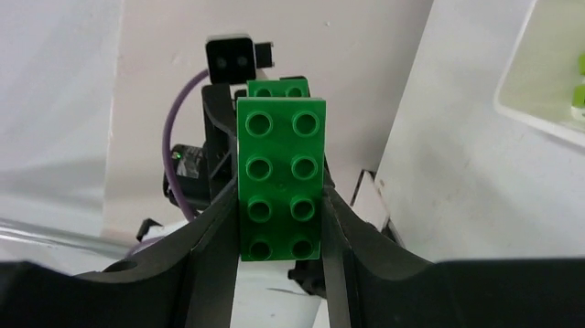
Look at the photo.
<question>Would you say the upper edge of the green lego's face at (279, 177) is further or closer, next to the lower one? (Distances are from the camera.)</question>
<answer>closer</answer>
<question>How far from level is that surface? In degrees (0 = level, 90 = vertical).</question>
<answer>89 degrees</answer>
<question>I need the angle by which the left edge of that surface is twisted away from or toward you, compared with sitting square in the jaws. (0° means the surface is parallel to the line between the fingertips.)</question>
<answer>4 degrees toward</answer>
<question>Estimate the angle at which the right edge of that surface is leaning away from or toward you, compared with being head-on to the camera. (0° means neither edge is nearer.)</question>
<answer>2 degrees away</answer>
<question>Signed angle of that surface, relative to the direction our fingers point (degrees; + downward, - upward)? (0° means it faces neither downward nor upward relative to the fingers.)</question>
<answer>-41</answer>
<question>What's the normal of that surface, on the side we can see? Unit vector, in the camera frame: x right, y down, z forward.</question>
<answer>[0.06, 0.20, -0.98]</answer>
